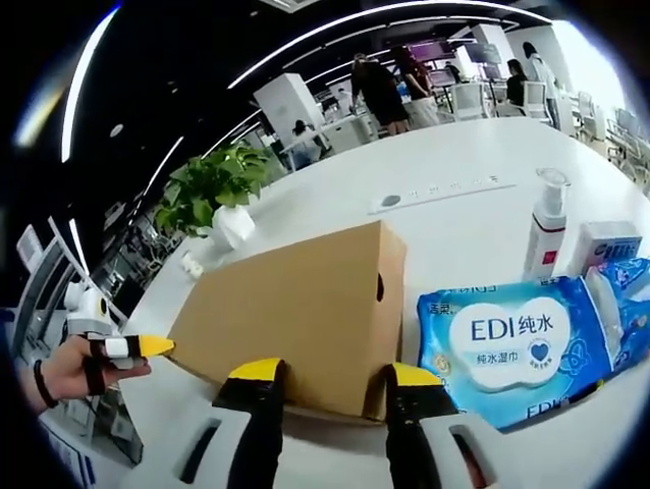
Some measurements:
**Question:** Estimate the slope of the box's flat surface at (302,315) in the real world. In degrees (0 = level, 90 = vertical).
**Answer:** 5°

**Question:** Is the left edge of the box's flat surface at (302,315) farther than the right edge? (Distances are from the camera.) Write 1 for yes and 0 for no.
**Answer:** 1

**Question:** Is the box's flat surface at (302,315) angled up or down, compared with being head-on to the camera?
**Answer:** Up

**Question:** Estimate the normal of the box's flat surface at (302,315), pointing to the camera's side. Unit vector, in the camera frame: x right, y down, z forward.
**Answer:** x=-0.46, y=-0.68, z=-0.57

